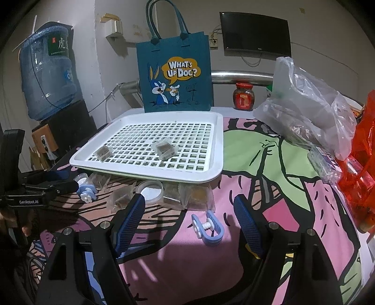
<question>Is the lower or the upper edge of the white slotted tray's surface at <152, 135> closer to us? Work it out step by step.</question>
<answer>Normal (right, down, forward): [-0.09, -0.83, -0.55]
Result: The lower edge.</answer>
